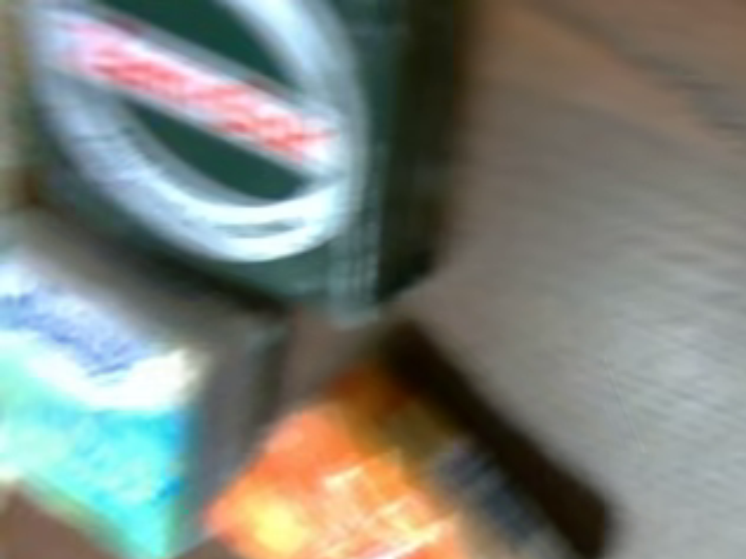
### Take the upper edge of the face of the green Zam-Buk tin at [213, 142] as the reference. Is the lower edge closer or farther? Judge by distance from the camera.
Farther

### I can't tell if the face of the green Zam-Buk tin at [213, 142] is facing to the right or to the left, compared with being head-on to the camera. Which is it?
Left

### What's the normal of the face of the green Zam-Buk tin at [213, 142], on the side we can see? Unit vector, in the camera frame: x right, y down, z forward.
[-0.59, 0.36, -0.72]

